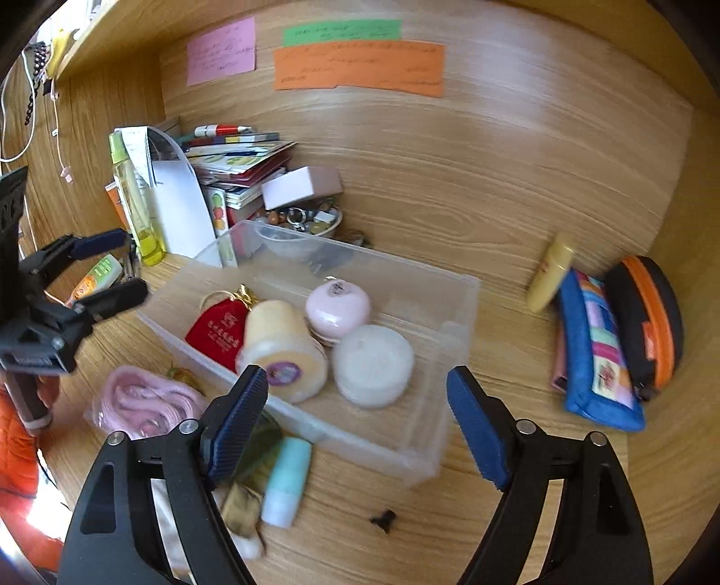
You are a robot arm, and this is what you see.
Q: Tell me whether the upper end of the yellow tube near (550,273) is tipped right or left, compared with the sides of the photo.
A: Right.
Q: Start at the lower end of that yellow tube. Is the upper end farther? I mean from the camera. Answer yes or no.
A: No.
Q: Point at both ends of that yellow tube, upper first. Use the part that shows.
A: (567,234) and (530,312)
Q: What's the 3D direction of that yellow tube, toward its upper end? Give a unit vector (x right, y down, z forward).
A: x=0.01, y=-0.74, z=-0.67
